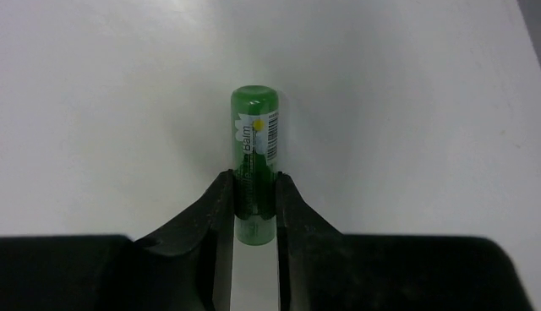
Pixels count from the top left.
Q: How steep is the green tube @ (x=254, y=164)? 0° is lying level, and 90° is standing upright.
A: 1°
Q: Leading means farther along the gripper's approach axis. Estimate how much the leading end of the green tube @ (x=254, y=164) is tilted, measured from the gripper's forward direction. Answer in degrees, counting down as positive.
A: -64
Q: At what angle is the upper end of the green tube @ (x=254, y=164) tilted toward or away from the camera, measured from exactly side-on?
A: toward by 29°
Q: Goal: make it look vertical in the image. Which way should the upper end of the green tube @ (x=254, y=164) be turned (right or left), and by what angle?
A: 0°
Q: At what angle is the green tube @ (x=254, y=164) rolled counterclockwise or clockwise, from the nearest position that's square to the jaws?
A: clockwise by 2°
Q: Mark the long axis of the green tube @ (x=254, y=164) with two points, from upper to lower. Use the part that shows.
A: (x=254, y=85) and (x=254, y=244)
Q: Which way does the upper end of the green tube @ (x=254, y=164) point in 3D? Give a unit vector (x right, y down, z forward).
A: [0.02, -0.90, -0.44]
